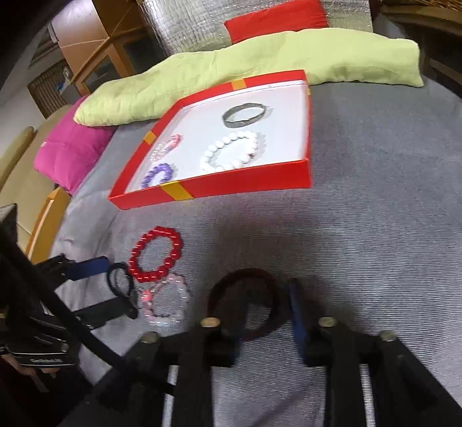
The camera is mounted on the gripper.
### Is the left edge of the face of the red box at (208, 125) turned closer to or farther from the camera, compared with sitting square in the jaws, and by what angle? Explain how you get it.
Normal (right, down, forward): x=-0.39, y=-0.55, z=-0.74
Line between the fingertips: x=0.99, y=0.00, z=-0.17
Result: 15 degrees farther from the camera

